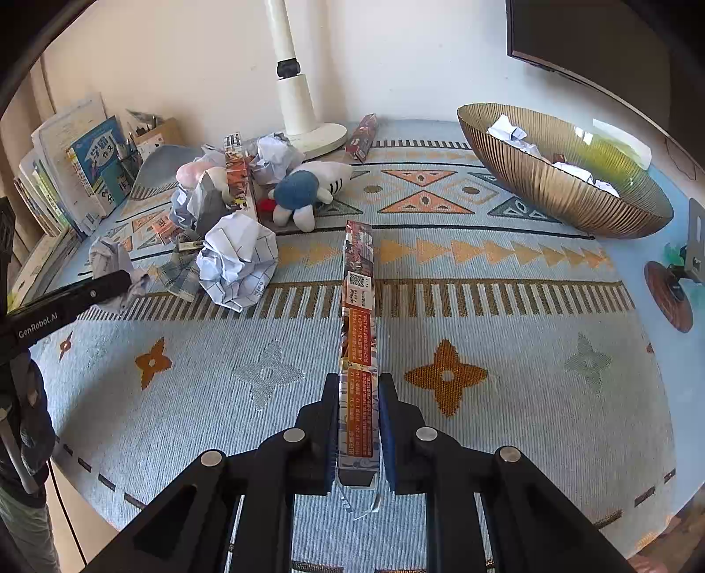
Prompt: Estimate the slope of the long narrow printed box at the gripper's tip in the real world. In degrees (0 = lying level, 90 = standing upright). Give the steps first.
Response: Ends: lower (358, 487); upper (358, 221)
Axis, upper to lower (right, down, forward): x=-0.01, y=0.73, z=-0.68
Up: x=-0.11, y=-0.65, z=-0.75
Result: 2 degrees

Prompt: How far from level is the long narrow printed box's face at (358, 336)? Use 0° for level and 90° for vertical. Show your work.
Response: Normal (right, down, forward): x=0.22, y=-0.67, z=-0.71
Up: x=-0.11, y=-0.65, z=-0.75
Result: 20 degrees

